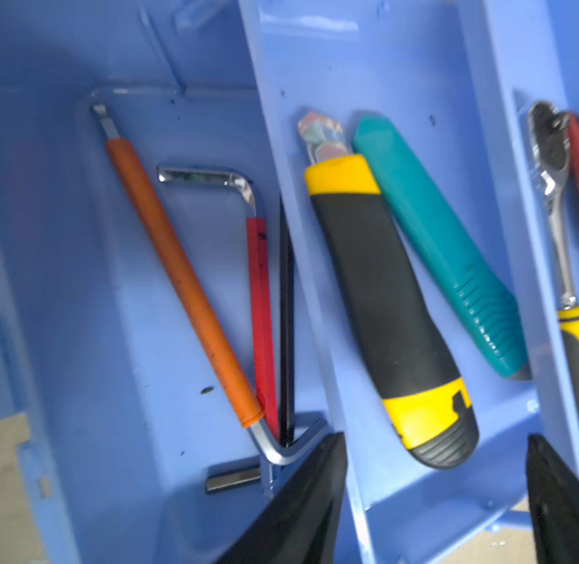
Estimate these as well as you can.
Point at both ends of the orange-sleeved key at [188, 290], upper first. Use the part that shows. [110, 128] and [254, 424]
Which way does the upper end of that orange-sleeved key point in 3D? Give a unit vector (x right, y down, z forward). [-0.40, -0.91, 0.03]
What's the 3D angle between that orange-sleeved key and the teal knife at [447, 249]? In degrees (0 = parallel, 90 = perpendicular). 12°.
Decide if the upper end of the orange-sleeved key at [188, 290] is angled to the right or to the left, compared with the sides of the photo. To the left.
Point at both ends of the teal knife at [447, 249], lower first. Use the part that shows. [526, 376] and [364, 117]
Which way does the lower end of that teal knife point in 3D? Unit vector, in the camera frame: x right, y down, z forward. [0.58, 0.81, -0.07]
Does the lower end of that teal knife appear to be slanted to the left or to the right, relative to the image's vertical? To the right.
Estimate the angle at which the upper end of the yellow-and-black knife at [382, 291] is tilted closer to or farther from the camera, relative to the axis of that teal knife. Farther from the camera by 4°.
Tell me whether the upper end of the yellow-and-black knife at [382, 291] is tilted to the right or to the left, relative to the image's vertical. To the left.
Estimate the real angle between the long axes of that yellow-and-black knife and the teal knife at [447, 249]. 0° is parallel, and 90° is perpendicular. 14°.
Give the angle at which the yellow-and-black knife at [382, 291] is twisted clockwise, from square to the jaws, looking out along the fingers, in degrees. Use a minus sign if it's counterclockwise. -24
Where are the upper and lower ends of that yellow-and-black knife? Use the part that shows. [311, 112] and [451, 468]
